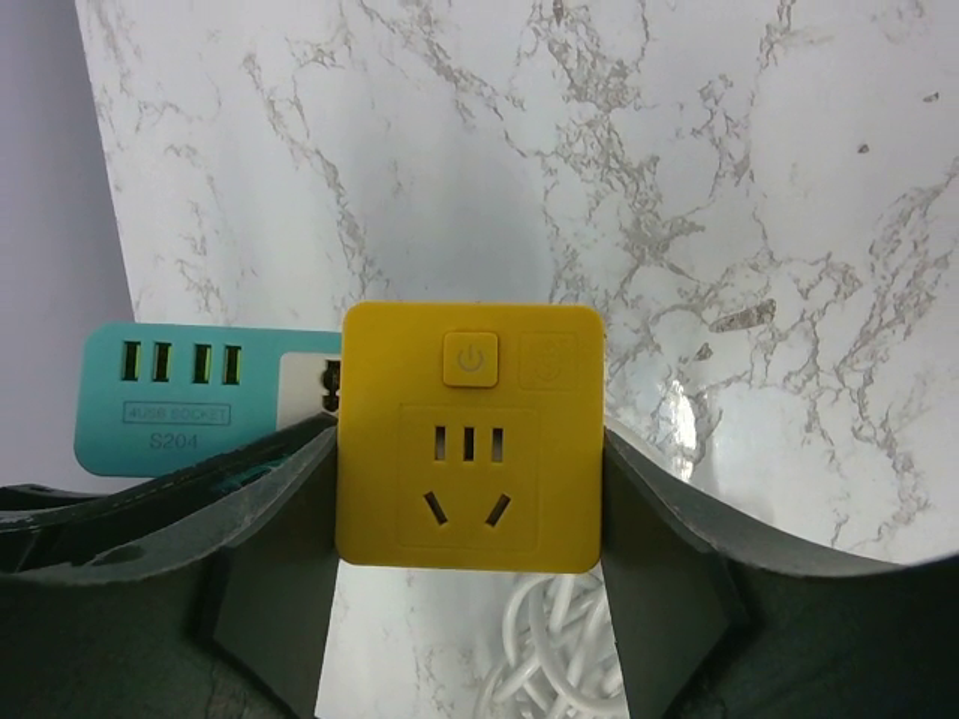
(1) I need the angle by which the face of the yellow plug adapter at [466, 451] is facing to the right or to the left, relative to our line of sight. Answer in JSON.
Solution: {"direction": "left", "degrees": 4}
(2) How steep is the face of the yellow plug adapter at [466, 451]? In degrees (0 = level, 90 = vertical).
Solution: 34 deg.
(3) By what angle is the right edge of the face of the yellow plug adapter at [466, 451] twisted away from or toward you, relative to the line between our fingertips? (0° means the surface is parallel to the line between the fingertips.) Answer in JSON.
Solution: {"direction": "toward", "degrees": 3}
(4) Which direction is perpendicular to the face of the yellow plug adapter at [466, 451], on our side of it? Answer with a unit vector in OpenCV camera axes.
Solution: x=-0.04, y=-0.08, z=-1.00
